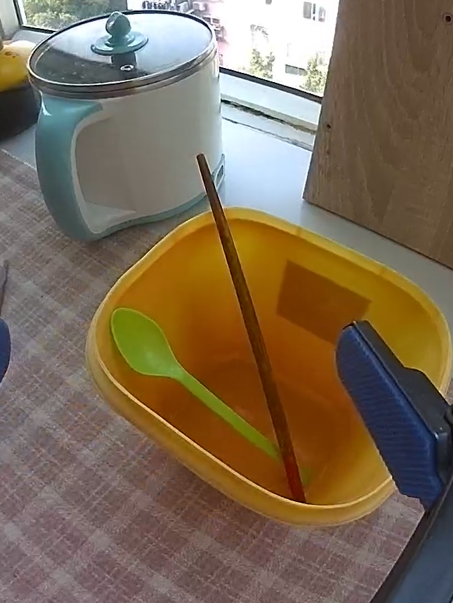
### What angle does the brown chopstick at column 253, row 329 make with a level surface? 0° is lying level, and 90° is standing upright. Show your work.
Ends: lower column 300, row 503; upper column 200, row 154
Axis, upper to lower (right, down, forward): x=0.28, y=0.92, z=0.27
Up: x=0.02, y=-0.54, z=-0.84
Result: 46°

